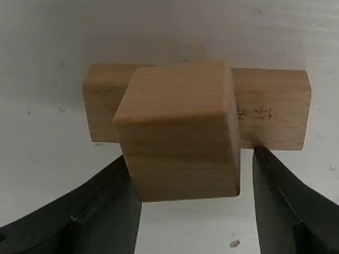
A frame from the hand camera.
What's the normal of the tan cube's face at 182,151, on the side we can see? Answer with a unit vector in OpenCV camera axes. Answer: (-0.12, 0.61, -0.78)
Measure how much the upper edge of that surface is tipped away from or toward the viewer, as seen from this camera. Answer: toward by 41 deg
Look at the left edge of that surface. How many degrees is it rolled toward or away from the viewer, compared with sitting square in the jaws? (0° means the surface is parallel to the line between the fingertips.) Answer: away by 2 deg
